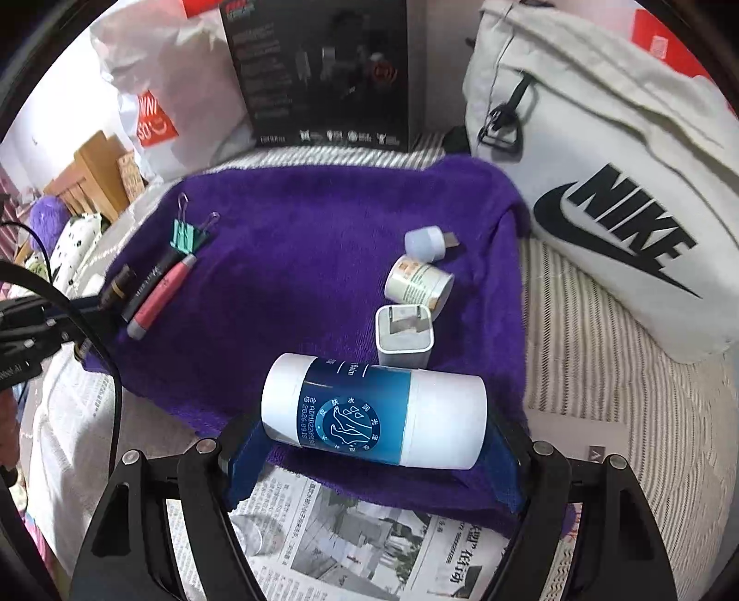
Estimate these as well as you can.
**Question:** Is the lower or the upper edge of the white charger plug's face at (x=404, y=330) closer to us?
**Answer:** the lower edge

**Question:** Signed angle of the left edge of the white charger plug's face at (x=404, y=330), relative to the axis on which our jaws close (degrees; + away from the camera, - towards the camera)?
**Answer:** 6

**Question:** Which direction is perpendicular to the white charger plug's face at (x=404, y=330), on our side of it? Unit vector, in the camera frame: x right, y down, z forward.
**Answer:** (-0.12, -0.50, -0.86)

